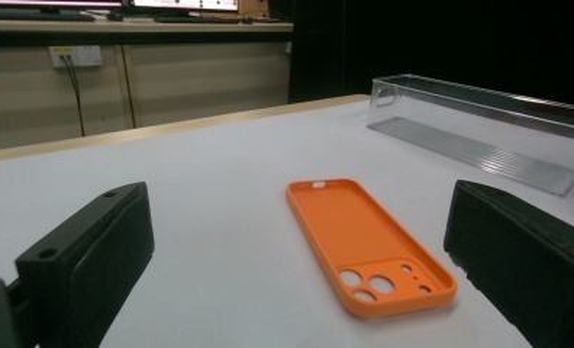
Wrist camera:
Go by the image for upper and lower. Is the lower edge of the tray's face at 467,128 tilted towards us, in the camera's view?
No.
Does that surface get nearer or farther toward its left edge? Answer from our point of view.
Farther.
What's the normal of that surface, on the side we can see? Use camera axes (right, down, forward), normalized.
(-0.75, 0.30, -0.59)
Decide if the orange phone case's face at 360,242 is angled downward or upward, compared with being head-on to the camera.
Upward.
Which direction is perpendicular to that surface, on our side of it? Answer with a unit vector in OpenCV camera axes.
(0.06, -0.87, -0.49)
